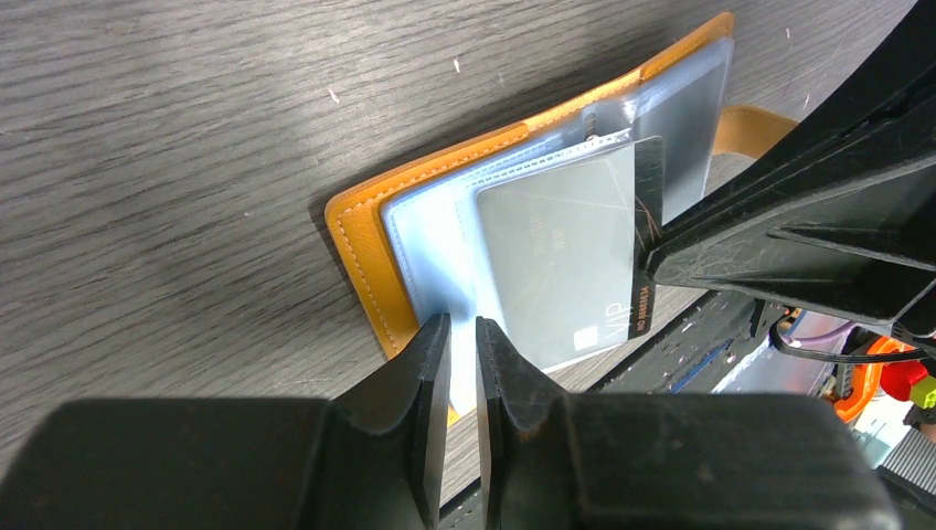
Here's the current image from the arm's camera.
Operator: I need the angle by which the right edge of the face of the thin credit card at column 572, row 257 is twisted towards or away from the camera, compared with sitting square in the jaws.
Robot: away by 10 deg
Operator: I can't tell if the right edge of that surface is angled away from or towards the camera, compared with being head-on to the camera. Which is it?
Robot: away
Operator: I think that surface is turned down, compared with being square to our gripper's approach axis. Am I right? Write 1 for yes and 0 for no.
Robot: 0
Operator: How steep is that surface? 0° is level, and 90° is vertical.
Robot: 27 deg
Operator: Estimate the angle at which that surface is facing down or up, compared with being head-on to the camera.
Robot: down by 34 deg
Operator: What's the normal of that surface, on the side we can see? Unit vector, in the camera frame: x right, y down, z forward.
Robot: x=0.18, y=0.54, z=-0.82
